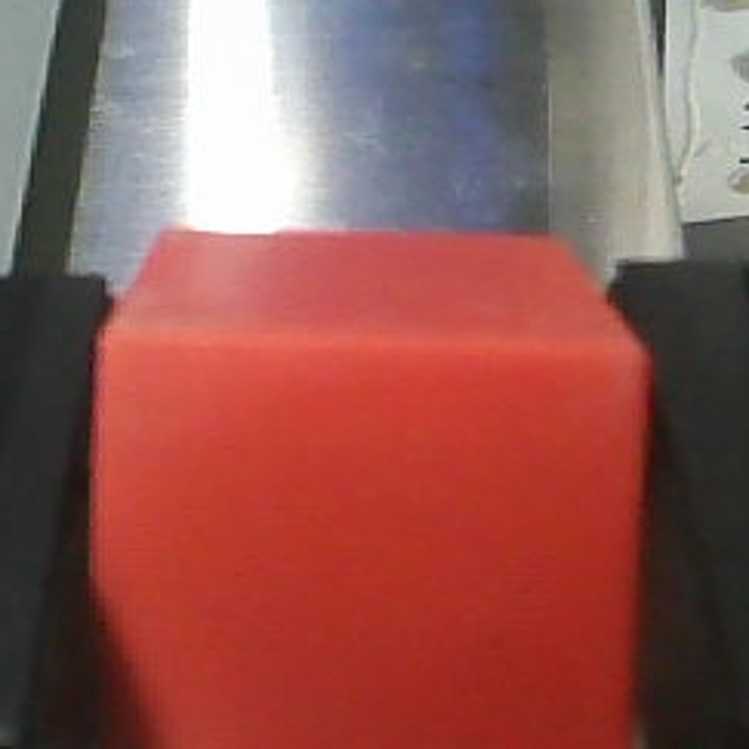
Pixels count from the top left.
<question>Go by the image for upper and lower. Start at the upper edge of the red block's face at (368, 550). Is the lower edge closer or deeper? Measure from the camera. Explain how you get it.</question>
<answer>Normal (right, down, forward): (0.07, 0.32, -0.94)
Result: Deeper</answer>
